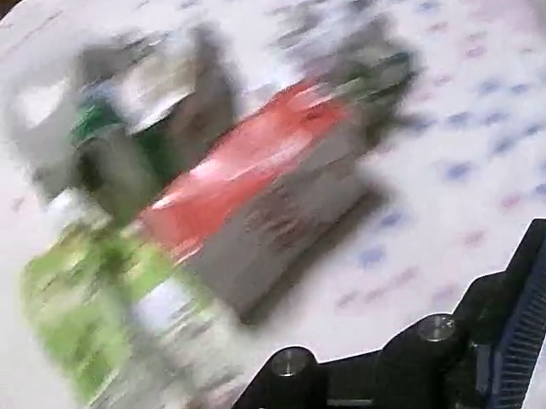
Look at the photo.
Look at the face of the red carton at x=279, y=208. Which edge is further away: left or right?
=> The right edge
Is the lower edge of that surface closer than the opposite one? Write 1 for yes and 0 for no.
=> 0
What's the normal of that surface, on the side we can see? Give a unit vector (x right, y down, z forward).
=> (0.58, 0.50, -0.64)
